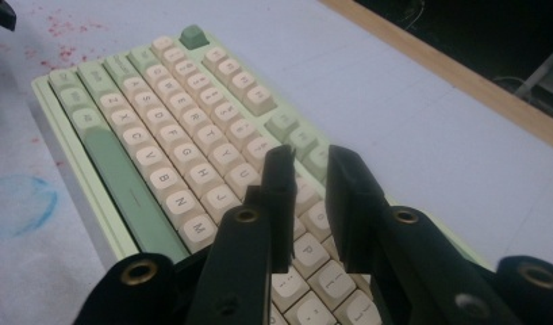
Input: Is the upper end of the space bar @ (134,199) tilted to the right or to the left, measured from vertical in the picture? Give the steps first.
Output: Ends: upper (93,129); lower (172,265)
Result: to the left
